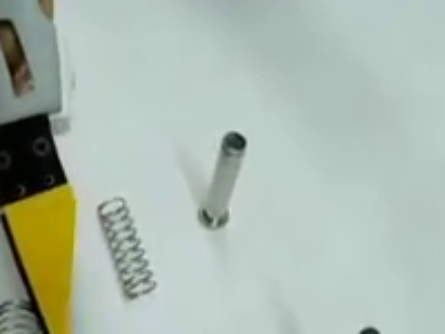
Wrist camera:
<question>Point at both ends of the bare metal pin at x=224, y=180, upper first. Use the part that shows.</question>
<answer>x=237, y=132 and x=209, y=227</answer>
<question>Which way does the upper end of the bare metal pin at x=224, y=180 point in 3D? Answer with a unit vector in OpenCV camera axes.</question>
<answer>x=0.17, y=-0.62, z=-0.76</answer>
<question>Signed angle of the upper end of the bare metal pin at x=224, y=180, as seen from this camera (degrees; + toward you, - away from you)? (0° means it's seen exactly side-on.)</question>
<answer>52</answer>
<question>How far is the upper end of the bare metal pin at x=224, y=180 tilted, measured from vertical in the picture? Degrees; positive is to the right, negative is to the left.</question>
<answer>16</answer>
